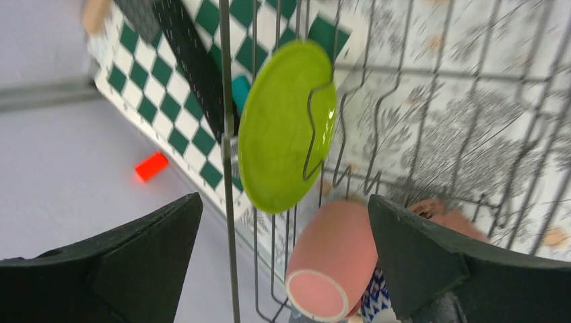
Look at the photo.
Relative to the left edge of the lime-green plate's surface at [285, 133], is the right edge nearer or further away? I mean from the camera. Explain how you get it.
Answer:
Normal (right, down, forward): (0.76, 0.24, -0.61)
Result: Further away
